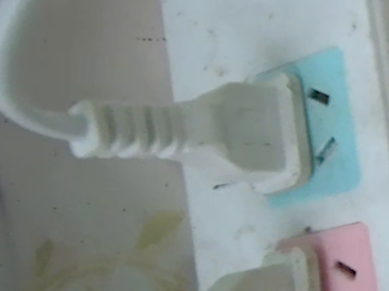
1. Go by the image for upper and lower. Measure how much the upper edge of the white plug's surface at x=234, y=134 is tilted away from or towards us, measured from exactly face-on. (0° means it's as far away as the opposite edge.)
8 deg away
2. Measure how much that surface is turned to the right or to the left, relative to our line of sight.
13 deg right
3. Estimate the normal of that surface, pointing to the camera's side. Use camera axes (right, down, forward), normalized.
(0.17, -0.13, -0.98)
